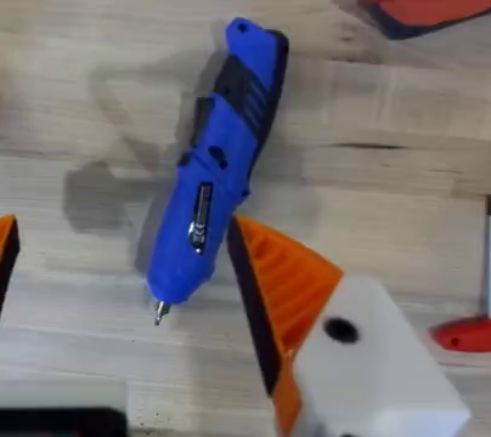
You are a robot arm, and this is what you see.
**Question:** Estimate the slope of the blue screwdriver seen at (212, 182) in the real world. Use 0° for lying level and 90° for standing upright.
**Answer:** 2°

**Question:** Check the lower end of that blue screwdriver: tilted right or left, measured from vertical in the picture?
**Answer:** left

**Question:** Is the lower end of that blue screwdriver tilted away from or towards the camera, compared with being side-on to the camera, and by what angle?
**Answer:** 4° away

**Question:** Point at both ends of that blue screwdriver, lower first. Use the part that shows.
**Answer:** (155, 324) and (274, 27)

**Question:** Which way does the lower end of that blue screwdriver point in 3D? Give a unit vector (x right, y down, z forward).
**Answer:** (-0.37, 0.92, 0.11)

